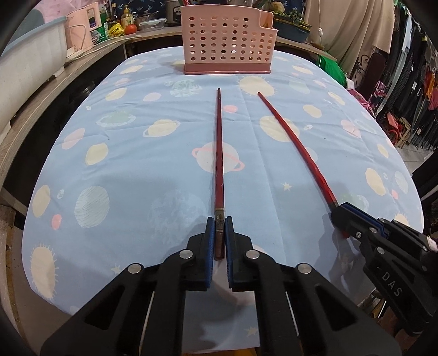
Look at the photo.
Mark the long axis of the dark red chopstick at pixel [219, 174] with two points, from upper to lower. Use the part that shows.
[219, 88] and [219, 260]
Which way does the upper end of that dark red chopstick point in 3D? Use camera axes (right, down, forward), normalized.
[0.00, -0.84, 0.55]
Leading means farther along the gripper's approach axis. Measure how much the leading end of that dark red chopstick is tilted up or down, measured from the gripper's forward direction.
Up by 41 degrees.
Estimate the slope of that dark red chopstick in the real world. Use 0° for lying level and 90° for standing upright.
1 degree.
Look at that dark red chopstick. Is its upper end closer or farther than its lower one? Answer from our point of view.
Farther.
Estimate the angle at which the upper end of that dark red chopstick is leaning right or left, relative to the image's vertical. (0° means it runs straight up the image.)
0 degrees.
